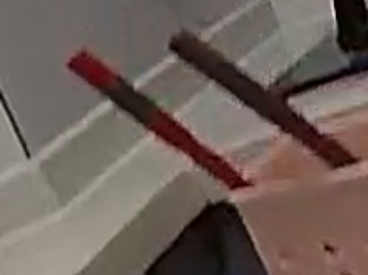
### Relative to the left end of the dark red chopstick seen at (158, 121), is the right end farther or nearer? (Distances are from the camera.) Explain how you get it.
Ends: right (246, 188); left (71, 55)
Axis, left to right (right, down, forward): [0.77, 0.61, 0.18]
Result: farther

